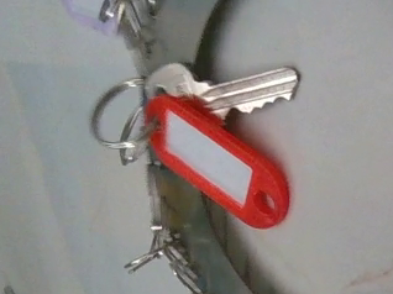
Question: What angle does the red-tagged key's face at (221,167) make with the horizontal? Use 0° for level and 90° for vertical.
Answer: 17 degrees.

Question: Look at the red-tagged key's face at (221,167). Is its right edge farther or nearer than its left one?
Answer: Nearer.

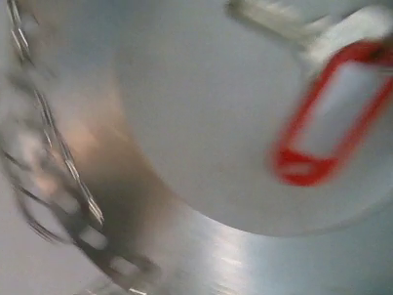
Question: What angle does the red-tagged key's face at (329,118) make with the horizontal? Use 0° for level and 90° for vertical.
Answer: 0 degrees.

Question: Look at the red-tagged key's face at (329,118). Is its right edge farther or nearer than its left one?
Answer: Farther.

